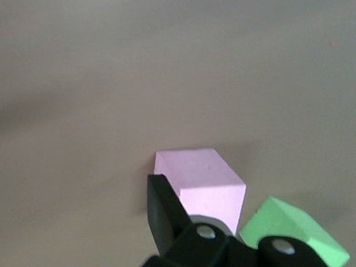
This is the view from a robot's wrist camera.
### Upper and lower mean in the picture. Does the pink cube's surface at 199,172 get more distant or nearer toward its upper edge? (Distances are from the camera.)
more distant

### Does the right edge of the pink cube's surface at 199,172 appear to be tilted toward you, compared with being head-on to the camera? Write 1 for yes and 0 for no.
0

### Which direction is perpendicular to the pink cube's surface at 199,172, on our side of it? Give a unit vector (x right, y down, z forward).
[0.14, -0.85, -0.51]

